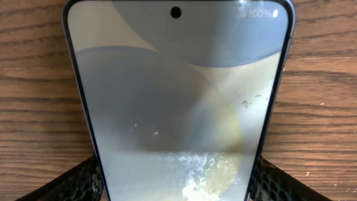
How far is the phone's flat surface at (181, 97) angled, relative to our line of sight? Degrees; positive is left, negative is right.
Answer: 0
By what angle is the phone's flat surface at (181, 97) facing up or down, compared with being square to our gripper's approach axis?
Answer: 0°
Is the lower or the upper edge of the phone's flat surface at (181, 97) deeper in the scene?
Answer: the lower edge
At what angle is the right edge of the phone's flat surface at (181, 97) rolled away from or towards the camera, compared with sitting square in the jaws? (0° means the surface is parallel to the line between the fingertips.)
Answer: 1° towards the camera
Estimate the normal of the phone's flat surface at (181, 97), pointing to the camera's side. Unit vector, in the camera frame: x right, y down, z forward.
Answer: x=-0.02, y=0.44, z=-0.90
